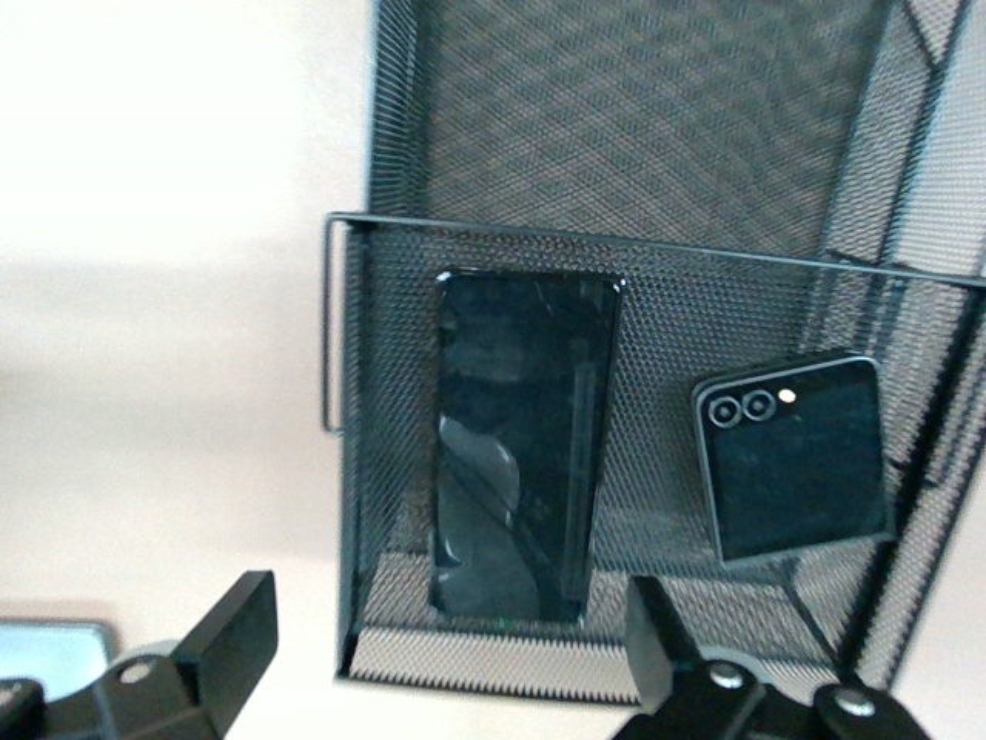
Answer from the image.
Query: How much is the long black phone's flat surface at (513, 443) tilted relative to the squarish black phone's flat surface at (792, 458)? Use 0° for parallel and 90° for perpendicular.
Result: 3°
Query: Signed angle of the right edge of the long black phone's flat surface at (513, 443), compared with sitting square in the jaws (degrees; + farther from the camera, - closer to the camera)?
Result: -2
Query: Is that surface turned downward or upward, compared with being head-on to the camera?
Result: downward
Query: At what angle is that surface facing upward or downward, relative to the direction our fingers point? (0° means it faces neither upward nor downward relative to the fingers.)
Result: 12° downward
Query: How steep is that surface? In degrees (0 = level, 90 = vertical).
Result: 1°
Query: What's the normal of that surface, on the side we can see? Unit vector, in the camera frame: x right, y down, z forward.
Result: x=-0.02, y=0.32, z=-0.95
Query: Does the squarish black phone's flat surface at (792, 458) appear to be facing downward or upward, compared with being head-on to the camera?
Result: downward
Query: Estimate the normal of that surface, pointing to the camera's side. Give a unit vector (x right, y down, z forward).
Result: x=-0.03, y=0.26, z=-0.96
